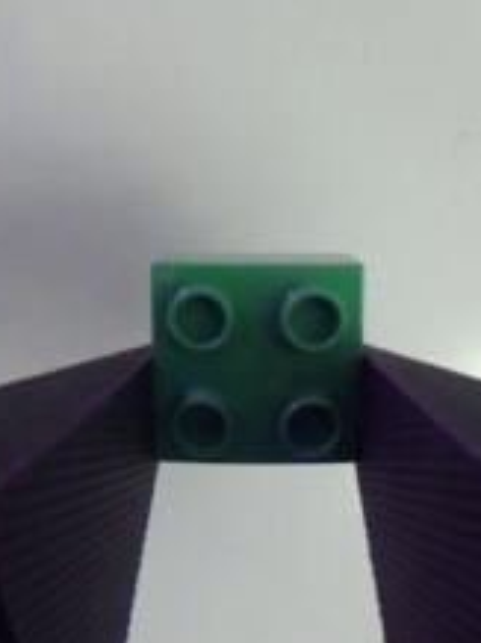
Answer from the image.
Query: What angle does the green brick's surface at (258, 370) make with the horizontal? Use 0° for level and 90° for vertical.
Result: 7 deg
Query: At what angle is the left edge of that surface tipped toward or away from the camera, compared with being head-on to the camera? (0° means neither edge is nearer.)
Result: 2 deg away
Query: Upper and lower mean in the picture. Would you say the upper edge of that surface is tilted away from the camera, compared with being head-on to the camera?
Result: no
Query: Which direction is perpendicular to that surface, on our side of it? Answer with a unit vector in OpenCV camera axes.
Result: x=-0.06, y=0.12, z=-0.99
